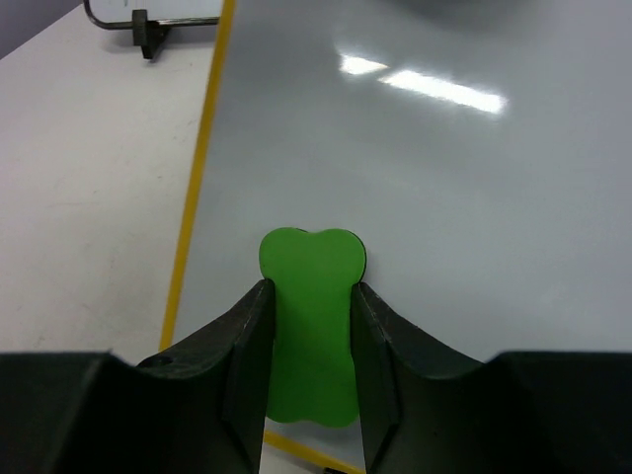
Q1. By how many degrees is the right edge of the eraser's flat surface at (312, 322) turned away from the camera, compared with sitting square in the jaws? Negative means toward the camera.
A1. -5

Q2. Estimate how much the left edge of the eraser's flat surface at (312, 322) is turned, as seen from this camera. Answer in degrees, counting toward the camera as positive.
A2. -5

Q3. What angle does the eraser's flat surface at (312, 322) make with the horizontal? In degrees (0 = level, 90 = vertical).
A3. 26 degrees

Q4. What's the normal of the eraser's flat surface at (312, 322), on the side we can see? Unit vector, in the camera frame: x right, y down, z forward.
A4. [-0.08, -0.09, -0.99]

